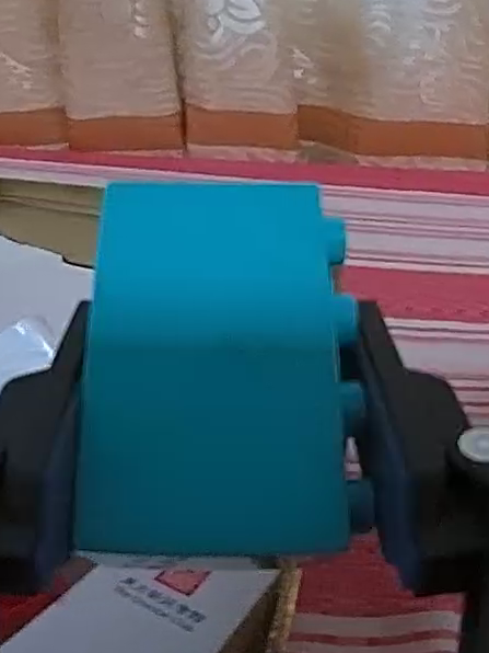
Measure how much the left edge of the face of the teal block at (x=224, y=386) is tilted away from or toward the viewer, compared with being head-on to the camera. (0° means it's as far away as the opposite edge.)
0°
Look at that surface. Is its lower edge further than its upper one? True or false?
false
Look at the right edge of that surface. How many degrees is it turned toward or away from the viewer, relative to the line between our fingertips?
toward the viewer by 1°
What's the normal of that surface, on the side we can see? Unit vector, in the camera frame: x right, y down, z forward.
[0.03, -0.40, -0.91]
